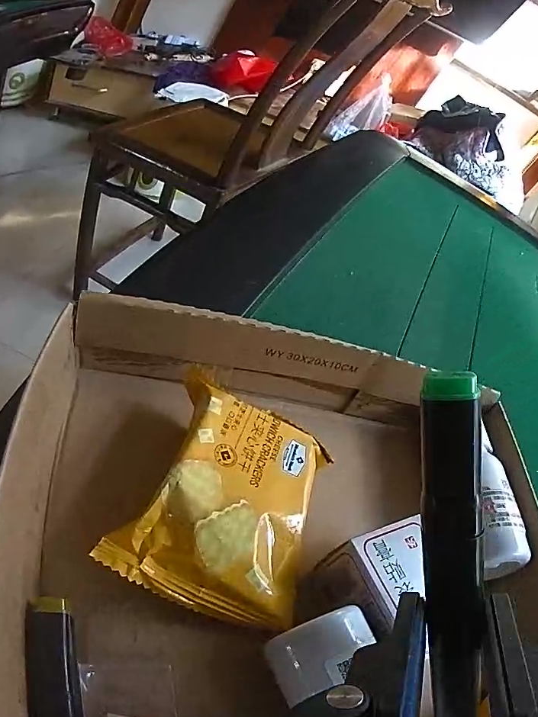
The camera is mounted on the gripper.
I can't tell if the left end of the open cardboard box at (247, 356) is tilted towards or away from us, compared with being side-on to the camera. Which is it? towards us
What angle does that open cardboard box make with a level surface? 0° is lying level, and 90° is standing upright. 5 deg
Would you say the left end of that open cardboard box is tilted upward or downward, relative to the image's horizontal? upward
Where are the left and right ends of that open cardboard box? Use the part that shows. (74, 324) and (421, 399)
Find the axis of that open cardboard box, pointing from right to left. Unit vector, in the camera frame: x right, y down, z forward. (-0.93, -0.23, -0.28)
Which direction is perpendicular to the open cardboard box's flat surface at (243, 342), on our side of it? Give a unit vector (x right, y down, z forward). (0.06, 0.66, -0.75)
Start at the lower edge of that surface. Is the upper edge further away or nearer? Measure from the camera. nearer
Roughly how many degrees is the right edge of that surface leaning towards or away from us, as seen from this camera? away from us by 1 deg
